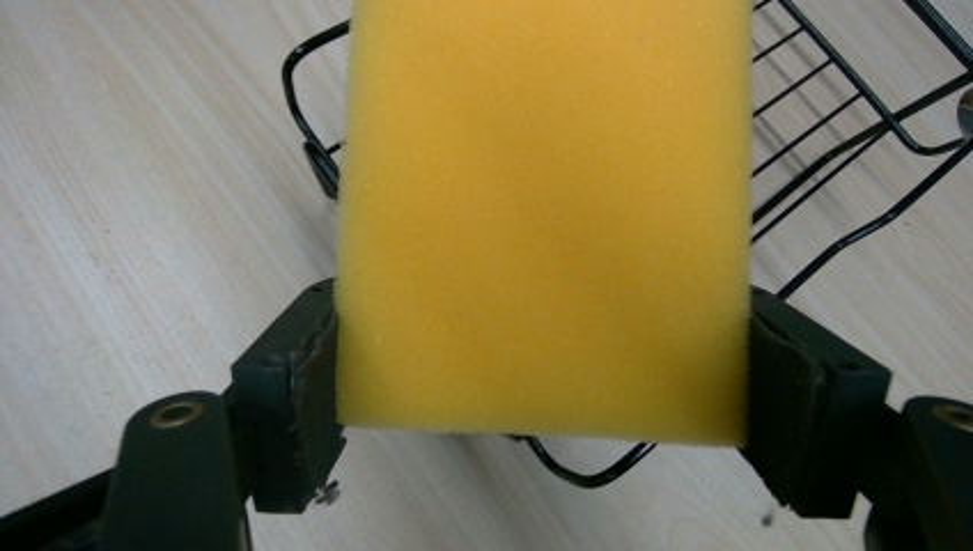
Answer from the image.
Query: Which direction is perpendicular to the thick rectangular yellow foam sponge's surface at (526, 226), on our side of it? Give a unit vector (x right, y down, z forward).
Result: x=-0.03, y=0.00, z=-1.00
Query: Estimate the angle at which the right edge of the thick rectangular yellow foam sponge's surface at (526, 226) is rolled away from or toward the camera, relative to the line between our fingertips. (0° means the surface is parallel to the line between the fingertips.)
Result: 2° toward
